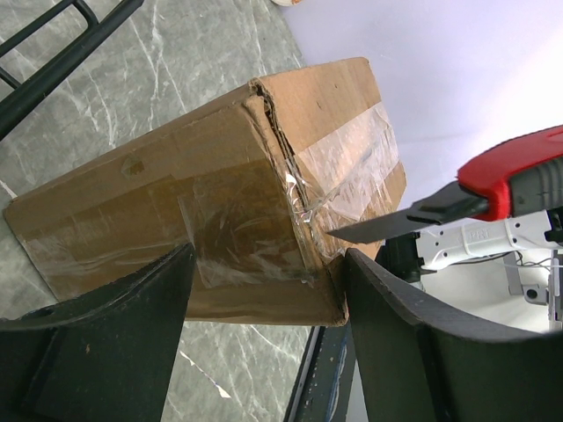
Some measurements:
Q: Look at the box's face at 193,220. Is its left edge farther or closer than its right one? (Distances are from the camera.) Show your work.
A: Normal (right, down, forward): x=-0.44, y=0.39, z=-0.81
Result: farther
